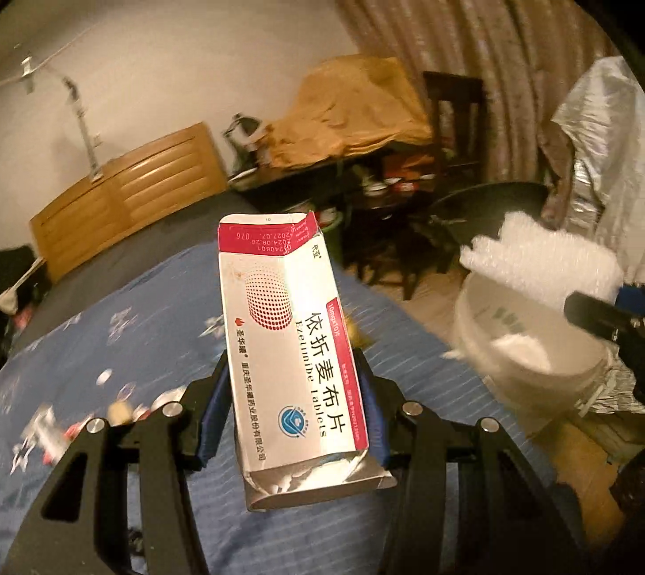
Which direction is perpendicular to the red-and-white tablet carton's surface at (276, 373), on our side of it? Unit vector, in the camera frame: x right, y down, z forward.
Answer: [0.24, -0.52, -0.82]
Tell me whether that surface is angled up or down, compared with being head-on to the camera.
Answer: up
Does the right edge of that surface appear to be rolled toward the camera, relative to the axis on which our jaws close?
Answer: no
